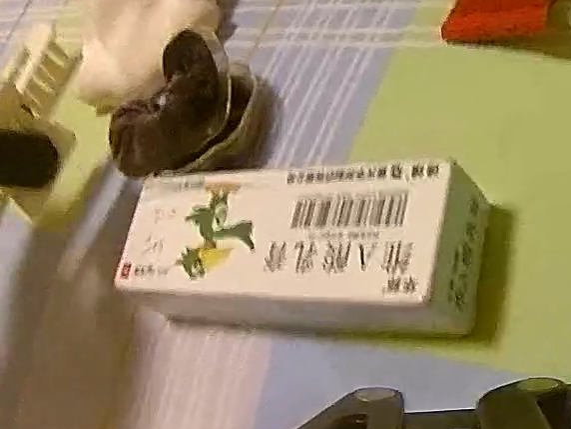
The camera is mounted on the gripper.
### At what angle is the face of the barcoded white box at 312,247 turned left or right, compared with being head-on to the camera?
38 deg left

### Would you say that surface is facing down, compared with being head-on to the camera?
No

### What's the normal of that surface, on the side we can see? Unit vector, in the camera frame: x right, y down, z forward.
(-0.59, -0.42, -0.69)

